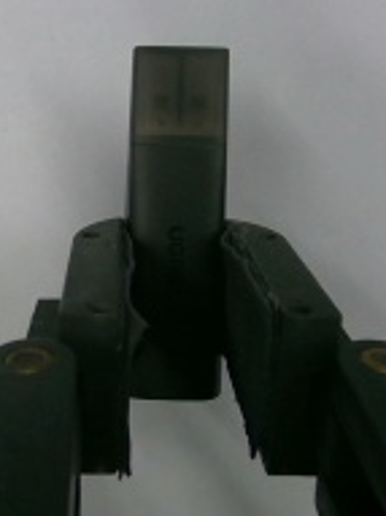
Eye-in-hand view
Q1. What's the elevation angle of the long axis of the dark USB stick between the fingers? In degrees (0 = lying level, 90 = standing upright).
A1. 13 degrees

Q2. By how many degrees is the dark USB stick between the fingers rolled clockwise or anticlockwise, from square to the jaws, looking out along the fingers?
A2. 1 degree anticlockwise

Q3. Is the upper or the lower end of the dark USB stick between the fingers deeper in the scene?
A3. lower

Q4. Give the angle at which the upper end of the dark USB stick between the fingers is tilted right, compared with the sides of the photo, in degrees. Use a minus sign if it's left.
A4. 0

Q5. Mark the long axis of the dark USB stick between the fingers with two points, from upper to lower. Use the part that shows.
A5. x=177, y=46 and x=177, y=399

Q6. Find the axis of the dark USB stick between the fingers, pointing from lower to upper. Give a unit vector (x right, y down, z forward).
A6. (0.01, -0.98, -0.22)

